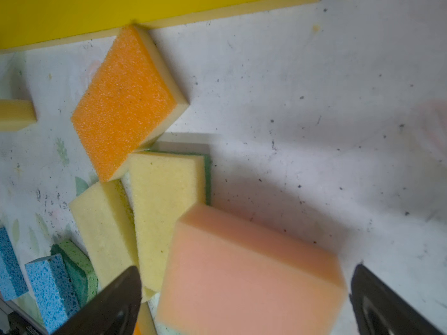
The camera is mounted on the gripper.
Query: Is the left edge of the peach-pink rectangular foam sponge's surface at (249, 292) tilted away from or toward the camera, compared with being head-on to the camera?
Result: away
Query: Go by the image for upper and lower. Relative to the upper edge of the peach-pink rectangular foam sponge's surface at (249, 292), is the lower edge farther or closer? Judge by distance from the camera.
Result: farther
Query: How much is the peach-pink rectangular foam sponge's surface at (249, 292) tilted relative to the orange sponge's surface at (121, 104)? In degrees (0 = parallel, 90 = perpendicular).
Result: 14 deg
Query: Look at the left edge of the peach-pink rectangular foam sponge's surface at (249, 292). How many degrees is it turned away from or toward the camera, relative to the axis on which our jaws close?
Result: away by 13 deg
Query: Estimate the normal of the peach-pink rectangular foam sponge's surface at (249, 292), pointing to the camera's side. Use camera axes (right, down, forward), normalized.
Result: x=-0.31, y=0.19, z=-0.93
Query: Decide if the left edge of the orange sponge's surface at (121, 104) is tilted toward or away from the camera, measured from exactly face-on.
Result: away
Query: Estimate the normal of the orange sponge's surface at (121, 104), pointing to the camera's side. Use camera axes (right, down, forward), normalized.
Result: x=-0.52, y=0.23, z=-0.82
